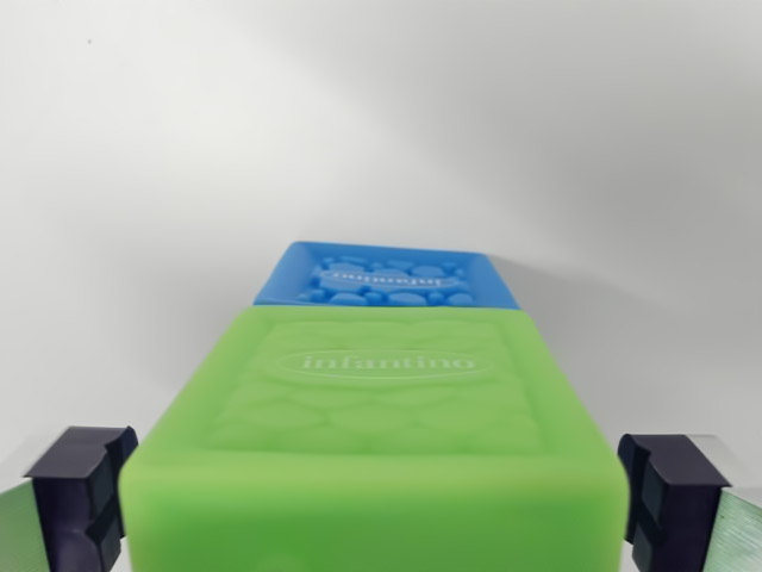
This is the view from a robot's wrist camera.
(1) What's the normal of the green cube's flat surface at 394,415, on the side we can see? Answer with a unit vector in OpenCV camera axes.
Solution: x=0.06, y=-0.94, z=-0.34
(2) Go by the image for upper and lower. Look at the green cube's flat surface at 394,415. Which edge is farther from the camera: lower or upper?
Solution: Upper.
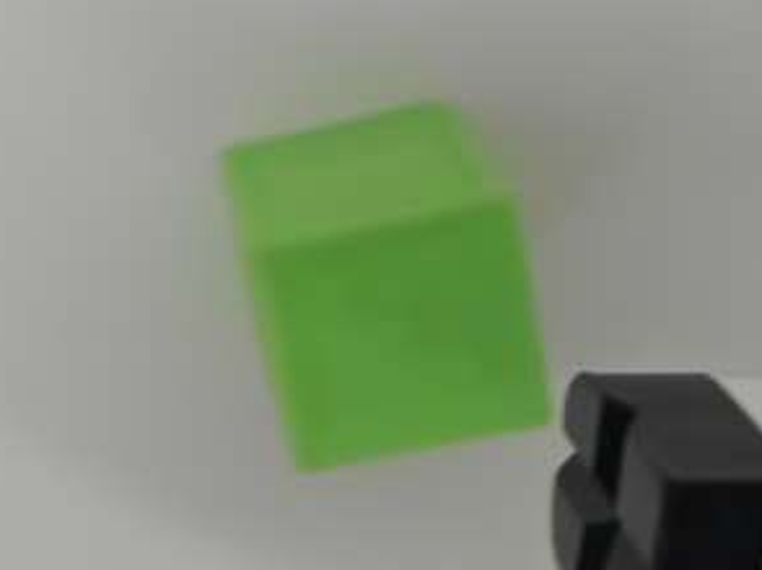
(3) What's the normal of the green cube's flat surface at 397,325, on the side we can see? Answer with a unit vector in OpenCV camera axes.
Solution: x=0.19, y=0.40, z=-0.90
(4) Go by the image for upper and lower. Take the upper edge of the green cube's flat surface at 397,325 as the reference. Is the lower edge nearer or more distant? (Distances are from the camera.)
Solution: More distant.
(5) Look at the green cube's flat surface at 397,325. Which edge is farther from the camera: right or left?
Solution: Right.
